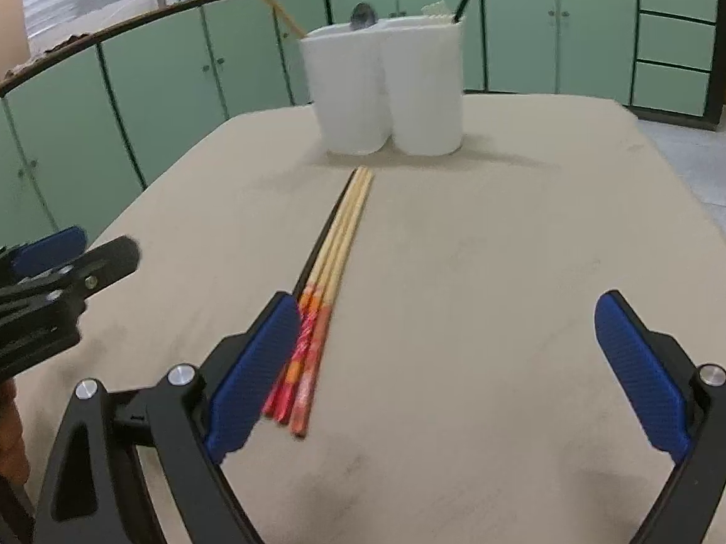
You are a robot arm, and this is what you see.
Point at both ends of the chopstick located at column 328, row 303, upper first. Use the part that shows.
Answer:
column 369, row 171 and column 295, row 436
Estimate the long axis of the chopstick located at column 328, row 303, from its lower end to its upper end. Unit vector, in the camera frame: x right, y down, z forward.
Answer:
x=0.17, y=-0.69, z=0.70
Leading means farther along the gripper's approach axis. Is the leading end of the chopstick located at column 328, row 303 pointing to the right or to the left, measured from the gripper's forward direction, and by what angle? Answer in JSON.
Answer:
{"direction": "none", "degrees": 0}
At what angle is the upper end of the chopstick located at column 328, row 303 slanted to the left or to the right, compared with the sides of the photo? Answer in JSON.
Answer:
{"direction": "right", "degrees": 16}
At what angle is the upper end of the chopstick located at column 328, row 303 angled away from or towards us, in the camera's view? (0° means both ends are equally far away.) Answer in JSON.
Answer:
{"direction": "away", "degrees": 45}
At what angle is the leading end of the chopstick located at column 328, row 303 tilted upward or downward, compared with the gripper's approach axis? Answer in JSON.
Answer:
{"direction": "up", "degrees": 17}
